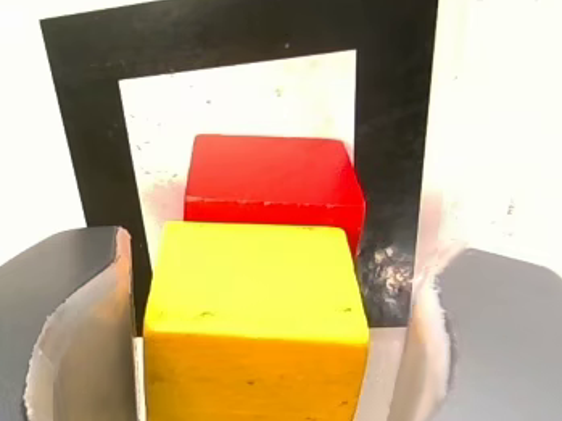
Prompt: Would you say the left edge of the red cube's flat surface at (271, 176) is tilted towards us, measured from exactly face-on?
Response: yes

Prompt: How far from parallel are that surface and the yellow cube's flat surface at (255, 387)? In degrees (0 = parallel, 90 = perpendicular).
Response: 82 degrees

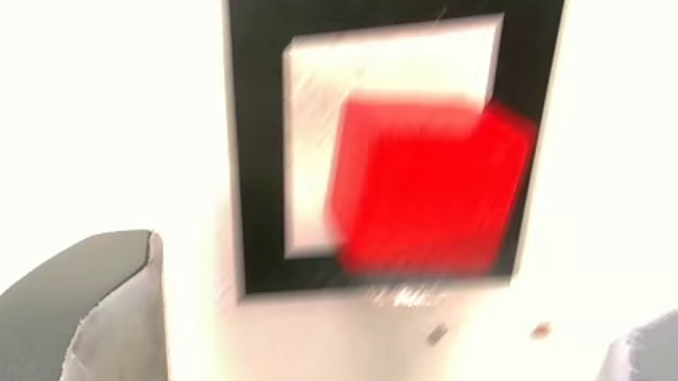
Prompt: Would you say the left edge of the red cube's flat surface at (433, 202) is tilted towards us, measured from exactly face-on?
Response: yes

